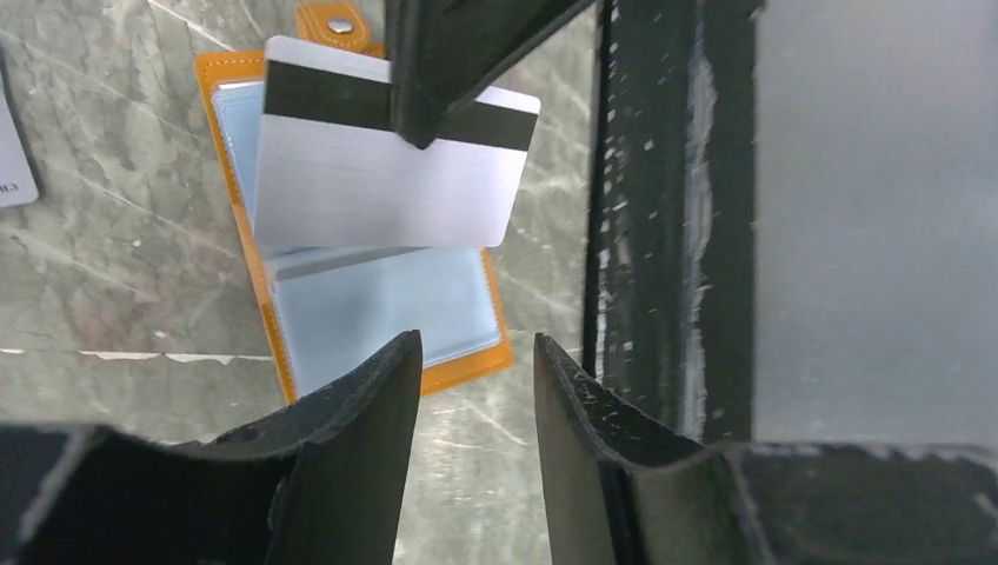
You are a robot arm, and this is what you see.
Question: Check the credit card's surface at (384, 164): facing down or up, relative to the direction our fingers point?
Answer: Up

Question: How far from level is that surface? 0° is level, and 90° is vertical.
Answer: 30°

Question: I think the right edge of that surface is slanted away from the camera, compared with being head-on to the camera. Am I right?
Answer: Yes

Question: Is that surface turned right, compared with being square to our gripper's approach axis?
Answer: Yes

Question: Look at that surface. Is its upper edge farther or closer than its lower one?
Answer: Closer

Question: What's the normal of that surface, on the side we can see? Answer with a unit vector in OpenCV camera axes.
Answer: x=0.57, y=0.40, z=-0.72

